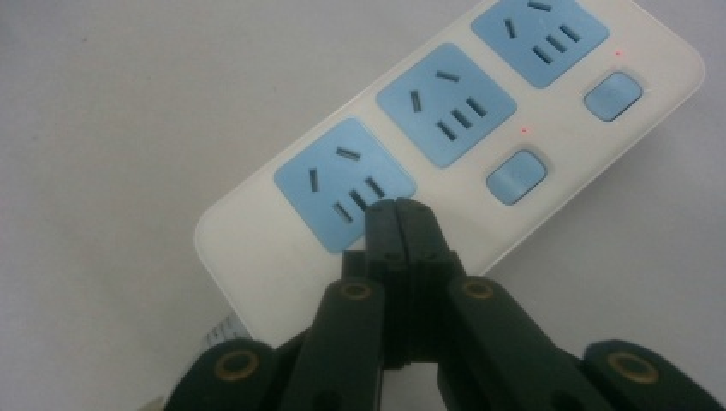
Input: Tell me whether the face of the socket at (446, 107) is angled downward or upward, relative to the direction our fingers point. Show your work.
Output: Normal (right, down, forward): [-0.07, -0.25, -0.97]
Fingers: [-0.01, -0.31, 0.95]
Result: up
